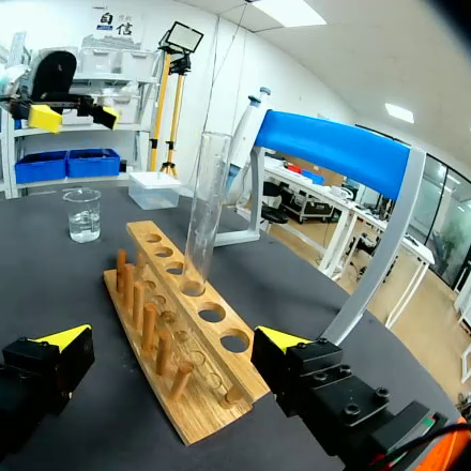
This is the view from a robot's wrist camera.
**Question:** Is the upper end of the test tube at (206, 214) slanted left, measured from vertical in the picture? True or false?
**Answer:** false

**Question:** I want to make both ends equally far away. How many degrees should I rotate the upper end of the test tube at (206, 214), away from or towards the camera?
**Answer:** turn it away from the camera by 23 degrees

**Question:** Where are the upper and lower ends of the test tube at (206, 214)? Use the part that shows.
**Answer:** (218, 133) and (191, 295)

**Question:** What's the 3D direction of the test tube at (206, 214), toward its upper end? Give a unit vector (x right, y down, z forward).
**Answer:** (0.22, -0.89, -0.40)

